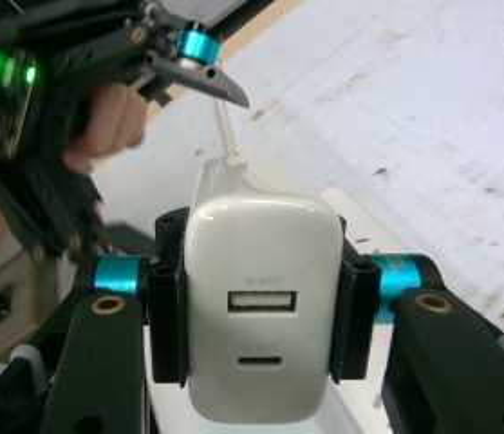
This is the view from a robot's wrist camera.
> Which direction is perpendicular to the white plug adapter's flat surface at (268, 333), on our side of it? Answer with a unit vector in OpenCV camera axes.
x=0.09, y=0.28, z=-0.96
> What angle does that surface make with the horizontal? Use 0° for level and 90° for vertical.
59°.
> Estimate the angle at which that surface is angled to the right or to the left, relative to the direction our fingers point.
To the left by 2°.
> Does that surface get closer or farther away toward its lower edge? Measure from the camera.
Farther away.
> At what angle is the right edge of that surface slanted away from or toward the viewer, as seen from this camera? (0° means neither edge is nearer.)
Away from the viewer by 8°.
